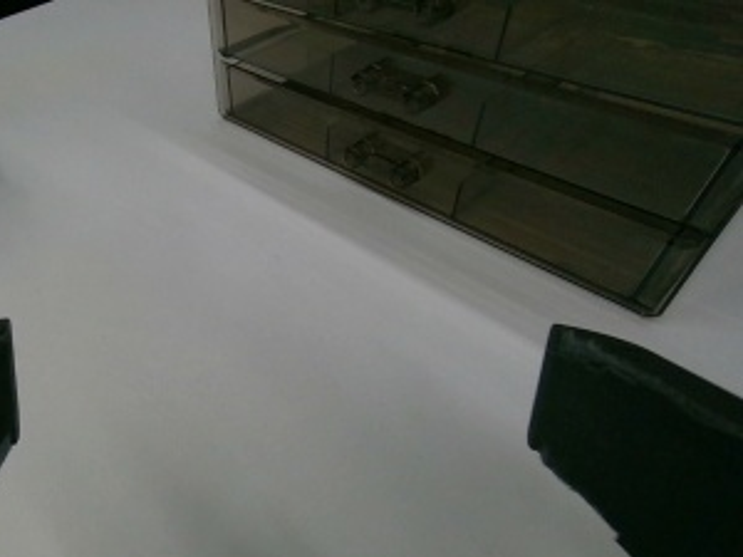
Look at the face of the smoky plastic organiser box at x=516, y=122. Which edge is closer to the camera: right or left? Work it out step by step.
Normal (right, down, forward): [-0.60, 0.47, -0.65]
Result: Right
